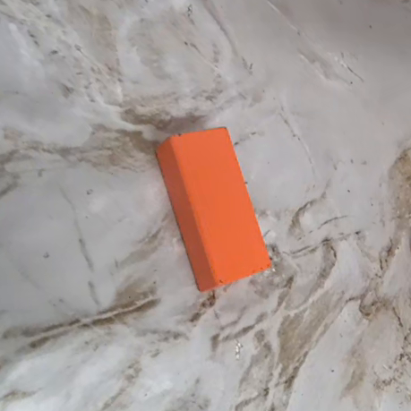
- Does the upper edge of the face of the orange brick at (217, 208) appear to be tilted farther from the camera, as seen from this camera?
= yes
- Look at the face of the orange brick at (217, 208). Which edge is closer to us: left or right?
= left
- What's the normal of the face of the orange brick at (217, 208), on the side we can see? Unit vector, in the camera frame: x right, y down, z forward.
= [0.47, -0.29, -0.83]
